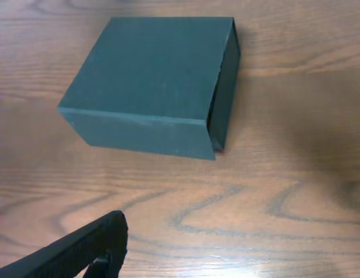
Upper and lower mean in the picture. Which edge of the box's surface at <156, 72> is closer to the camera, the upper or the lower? Lower.
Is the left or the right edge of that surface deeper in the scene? Left.
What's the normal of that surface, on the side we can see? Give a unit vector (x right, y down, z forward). (-0.35, -0.44, -0.83)
